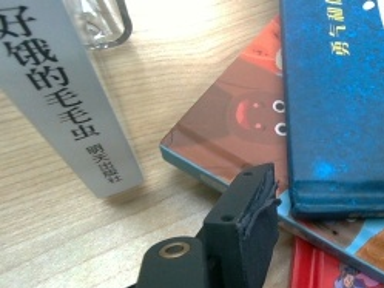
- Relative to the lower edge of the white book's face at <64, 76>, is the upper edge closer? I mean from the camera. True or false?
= true
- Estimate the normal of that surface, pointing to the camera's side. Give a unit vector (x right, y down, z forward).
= x=0.34, y=0.79, z=-0.50
